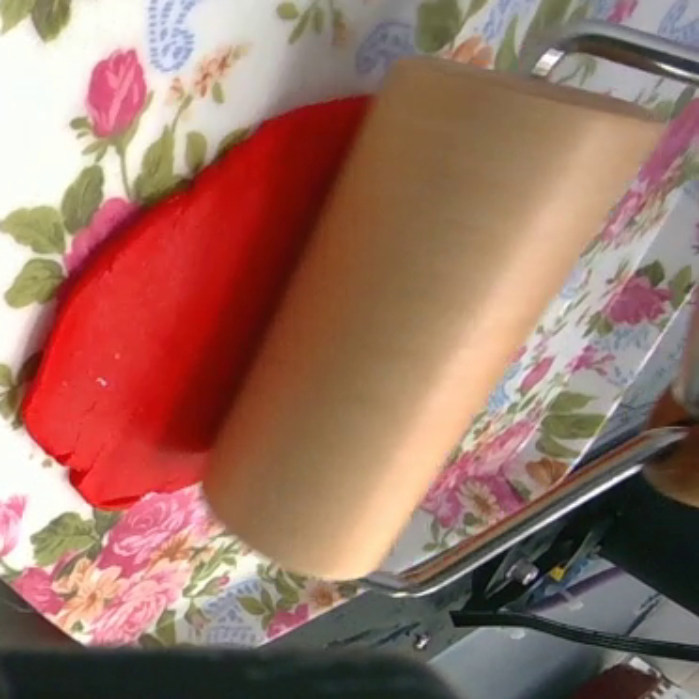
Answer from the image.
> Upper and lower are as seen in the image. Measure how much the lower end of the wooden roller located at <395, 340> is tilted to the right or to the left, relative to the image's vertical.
Left by 28°
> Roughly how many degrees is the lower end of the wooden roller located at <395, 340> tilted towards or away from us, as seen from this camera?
Away by 17°
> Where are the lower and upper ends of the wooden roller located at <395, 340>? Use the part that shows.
<275, 560> and <536, 78>
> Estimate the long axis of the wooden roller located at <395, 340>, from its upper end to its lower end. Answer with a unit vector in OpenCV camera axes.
x=-0.39, y=0.87, z=0.30
